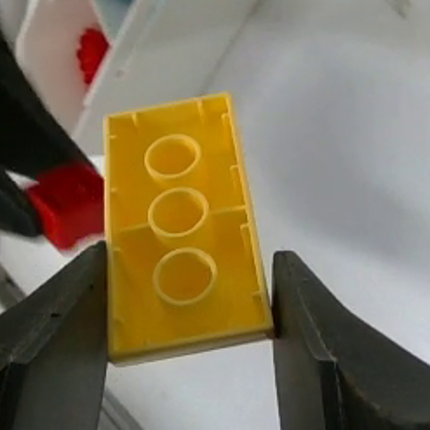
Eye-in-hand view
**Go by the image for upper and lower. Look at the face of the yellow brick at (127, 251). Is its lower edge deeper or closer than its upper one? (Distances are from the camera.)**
Closer

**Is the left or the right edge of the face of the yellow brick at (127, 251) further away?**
Left

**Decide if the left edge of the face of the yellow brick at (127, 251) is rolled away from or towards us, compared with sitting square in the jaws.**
Away

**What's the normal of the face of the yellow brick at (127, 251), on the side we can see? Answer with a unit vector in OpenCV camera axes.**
(-0.18, -0.56, -0.81)

